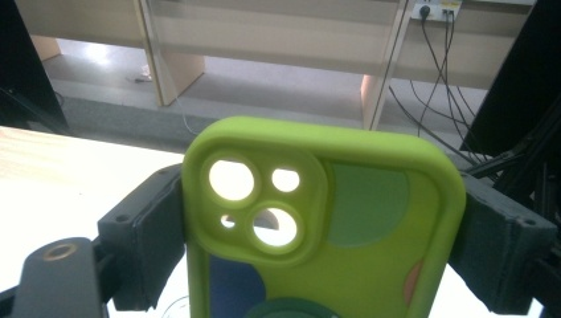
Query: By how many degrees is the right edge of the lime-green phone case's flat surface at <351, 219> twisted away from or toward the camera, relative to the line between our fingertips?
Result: Toward the camera by 7 degrees
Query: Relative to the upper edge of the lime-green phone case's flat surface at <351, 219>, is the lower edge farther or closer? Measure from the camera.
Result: Farther
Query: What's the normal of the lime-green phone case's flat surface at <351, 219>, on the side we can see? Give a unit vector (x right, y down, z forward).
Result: [-0.11, 0.29, -0.95]
